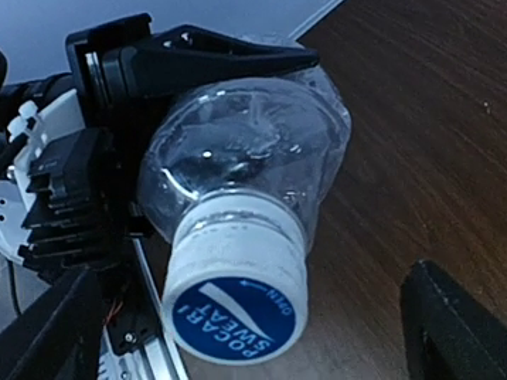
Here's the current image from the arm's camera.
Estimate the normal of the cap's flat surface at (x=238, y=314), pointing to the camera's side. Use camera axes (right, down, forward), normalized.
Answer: x=-0.06, y=0.47, z=-0.88
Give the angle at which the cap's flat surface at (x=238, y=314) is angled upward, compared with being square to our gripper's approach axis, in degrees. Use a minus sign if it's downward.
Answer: 14
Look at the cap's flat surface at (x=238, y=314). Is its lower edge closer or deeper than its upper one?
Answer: deeper
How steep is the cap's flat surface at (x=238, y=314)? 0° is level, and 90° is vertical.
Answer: 60°
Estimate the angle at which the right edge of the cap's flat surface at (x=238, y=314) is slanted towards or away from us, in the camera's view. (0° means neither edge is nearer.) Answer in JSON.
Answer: {"direction": "towards", "degrees": 7}
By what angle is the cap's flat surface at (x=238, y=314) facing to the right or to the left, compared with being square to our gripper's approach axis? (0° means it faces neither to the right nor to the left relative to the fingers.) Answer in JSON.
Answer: {"direction": "left", "degrees": 4}
